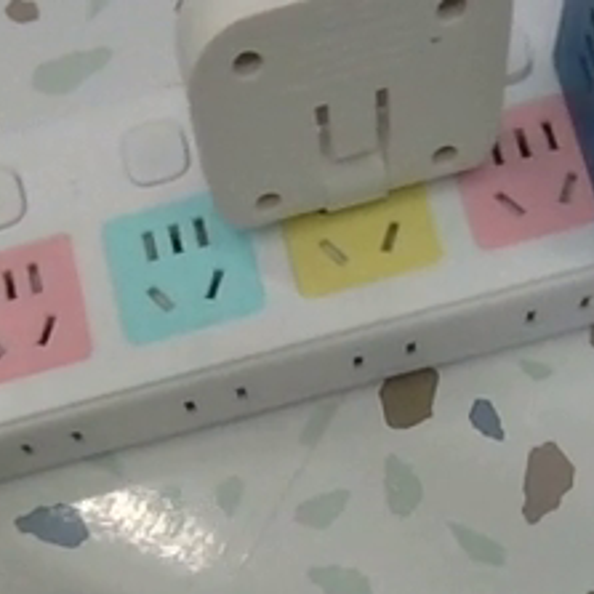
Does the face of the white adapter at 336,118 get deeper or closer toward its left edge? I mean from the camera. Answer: Closer.
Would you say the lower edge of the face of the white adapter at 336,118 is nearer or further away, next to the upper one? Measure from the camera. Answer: Further away.
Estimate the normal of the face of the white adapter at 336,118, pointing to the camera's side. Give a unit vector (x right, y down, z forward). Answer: (0.23, 0.75, -0.62)
